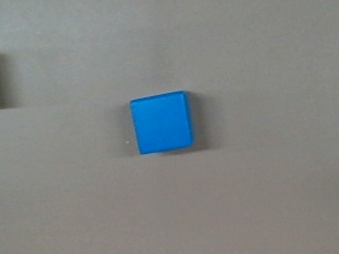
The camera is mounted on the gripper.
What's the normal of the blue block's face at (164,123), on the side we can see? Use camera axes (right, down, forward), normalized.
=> (-0.16, 0.08, -0.98)
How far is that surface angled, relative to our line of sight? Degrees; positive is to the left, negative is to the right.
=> 10
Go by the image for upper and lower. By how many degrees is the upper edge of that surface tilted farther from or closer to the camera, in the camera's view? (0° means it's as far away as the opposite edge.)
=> closer by 4 degrees
